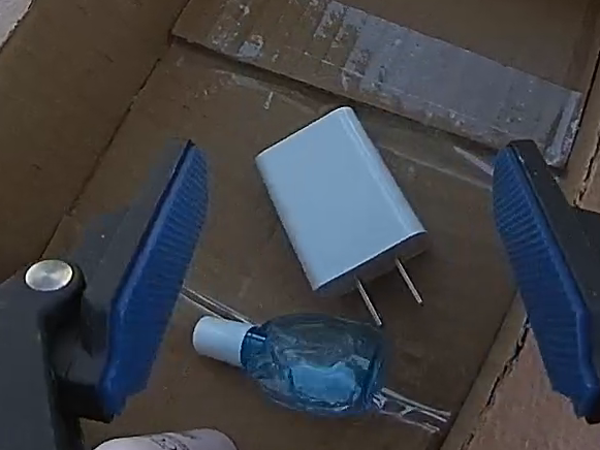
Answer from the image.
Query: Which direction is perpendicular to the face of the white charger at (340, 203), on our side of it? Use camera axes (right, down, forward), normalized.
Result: (-0.33, -0.24, -0.91)
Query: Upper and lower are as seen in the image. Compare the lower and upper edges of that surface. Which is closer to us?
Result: Lower
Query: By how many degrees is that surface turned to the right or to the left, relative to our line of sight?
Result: 17° left
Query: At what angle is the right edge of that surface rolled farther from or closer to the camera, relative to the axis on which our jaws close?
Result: 16° closer
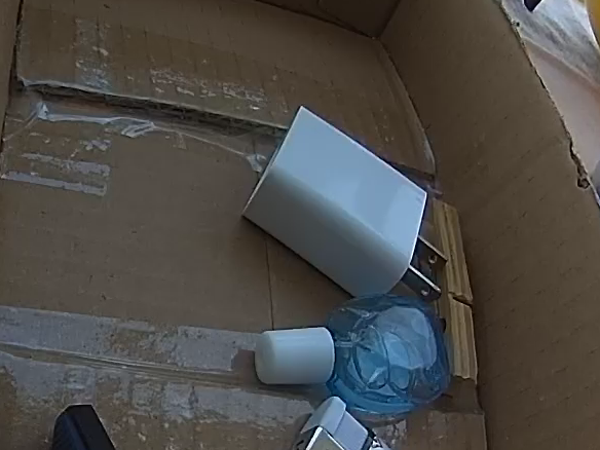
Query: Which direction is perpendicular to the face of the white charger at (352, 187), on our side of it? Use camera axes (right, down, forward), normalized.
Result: (0.43, -0.55, -0.72)
